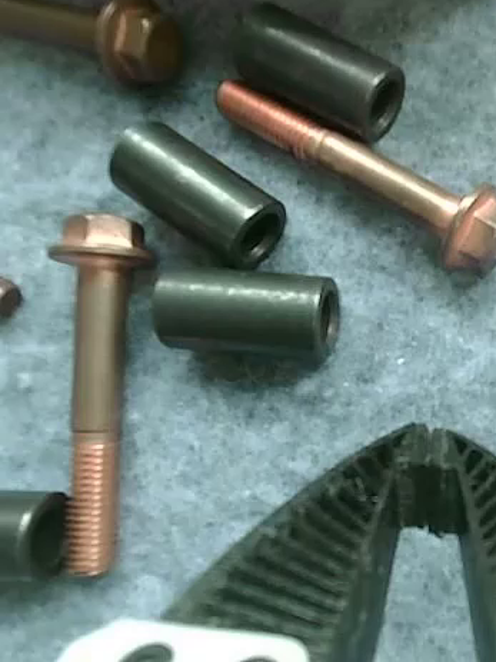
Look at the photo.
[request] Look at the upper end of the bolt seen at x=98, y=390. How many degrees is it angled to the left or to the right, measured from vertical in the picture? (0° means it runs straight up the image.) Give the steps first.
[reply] Ends: upper x=104, y=214; lower x=92, y=575
Result: 2 degrees to the right
